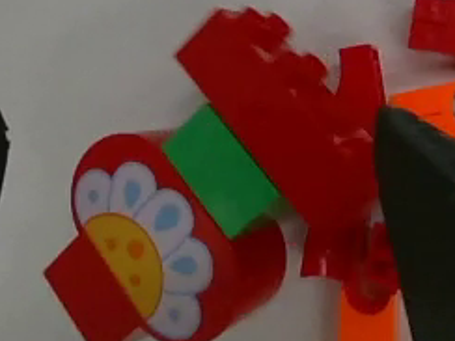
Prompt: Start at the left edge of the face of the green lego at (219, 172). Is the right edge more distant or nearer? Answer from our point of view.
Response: Nearer.

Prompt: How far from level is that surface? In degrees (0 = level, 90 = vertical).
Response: 7 deg.

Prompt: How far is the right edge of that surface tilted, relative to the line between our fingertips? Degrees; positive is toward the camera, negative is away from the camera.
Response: 17

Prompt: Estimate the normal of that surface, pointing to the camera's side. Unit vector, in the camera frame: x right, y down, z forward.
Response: x=-0.28, y=-0.02, z=-0.96

